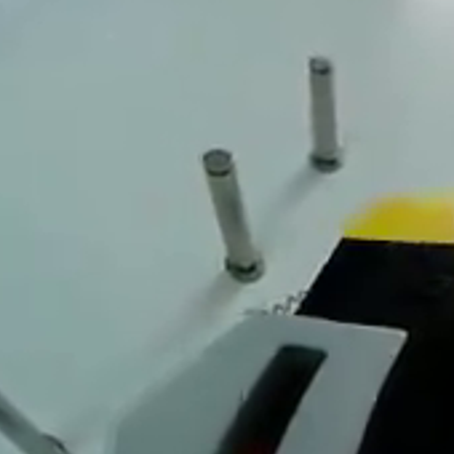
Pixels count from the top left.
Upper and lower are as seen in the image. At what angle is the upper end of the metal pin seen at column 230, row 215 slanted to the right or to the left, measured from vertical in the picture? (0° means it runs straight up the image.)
left by 16°
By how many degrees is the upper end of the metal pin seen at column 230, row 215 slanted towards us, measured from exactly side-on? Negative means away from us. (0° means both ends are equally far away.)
48
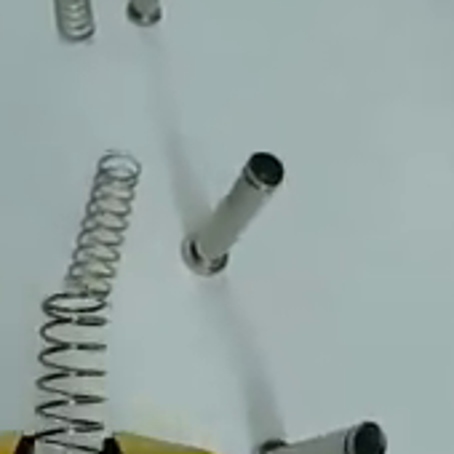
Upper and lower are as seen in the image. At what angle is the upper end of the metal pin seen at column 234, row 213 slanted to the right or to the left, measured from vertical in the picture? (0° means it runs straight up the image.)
right by 37°
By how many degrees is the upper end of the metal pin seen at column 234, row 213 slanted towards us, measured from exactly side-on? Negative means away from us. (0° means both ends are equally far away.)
54
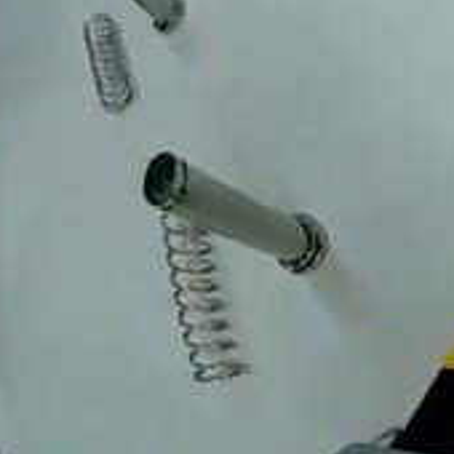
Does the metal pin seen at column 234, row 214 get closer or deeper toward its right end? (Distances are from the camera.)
deeper
